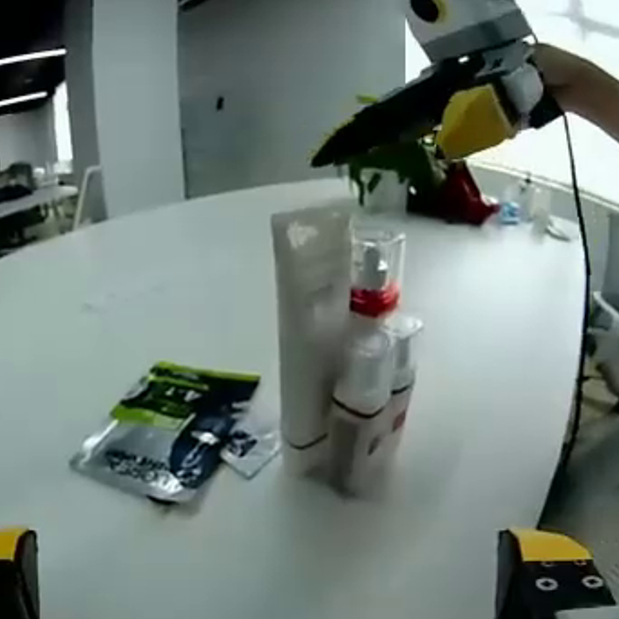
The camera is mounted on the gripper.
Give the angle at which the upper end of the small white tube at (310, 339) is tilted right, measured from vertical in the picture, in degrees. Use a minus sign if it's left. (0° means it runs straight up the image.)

3

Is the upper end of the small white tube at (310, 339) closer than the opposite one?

yes

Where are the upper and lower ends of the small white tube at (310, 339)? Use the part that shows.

(314, 206) and (302, 473)

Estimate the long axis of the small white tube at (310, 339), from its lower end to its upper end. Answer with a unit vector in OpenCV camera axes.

x=0.04, y=-0.92, z=-0.38

